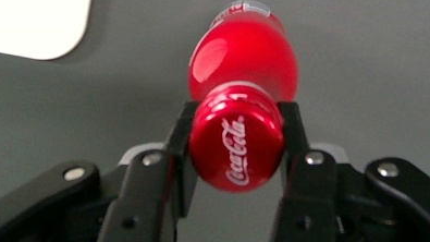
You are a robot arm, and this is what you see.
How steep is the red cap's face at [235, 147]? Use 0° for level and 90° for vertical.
13°
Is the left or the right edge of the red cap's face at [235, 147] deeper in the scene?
left
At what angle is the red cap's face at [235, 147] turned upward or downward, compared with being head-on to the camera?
34° down
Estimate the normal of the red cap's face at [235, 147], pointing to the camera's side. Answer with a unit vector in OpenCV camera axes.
(-0.17, 0.50, -0.85)
